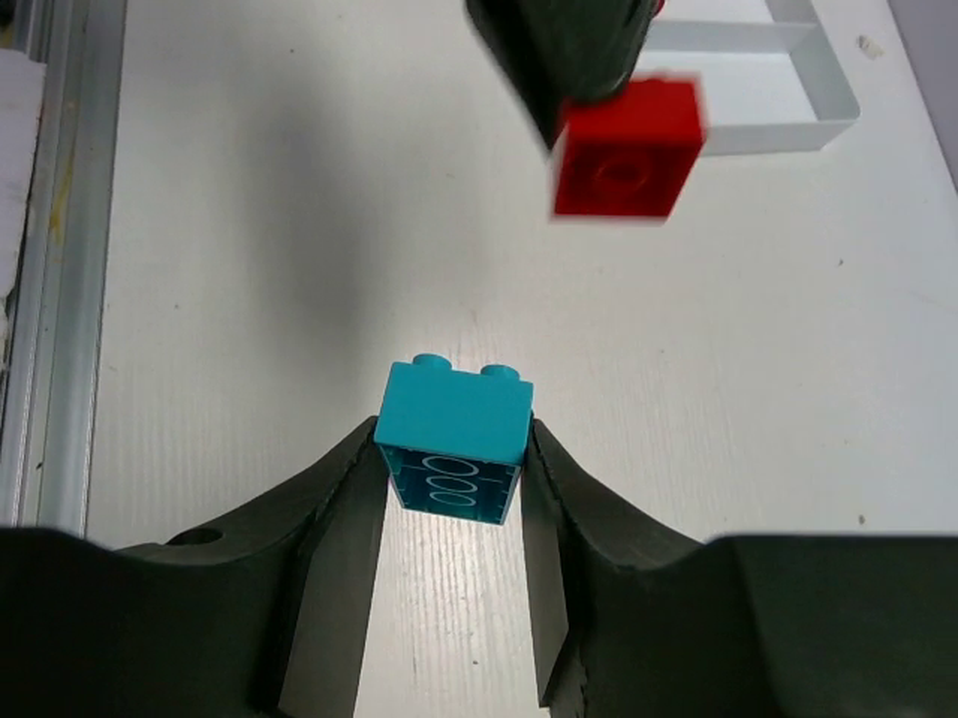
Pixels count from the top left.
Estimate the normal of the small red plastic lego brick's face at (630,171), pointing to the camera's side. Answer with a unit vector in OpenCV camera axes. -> x=-0.05, y=0.80, z=-0.59
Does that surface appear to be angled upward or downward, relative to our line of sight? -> Down.
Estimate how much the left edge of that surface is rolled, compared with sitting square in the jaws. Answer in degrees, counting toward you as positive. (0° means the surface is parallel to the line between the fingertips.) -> -2
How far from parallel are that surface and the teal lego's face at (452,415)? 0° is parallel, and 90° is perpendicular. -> 76 degrees.
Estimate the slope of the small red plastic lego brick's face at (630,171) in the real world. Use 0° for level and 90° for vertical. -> 73 degrees.
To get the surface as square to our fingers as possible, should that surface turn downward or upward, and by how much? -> Turn it up by 4 degrees.
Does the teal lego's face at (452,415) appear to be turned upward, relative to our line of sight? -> Yep.
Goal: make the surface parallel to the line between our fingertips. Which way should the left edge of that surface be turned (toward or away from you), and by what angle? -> Turn it away from me by 3 degrees.
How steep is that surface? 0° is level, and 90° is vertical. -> 13 degrees.
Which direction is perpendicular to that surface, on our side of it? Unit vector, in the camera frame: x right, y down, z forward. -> x=0.05, y=-0.37, z=-0.93
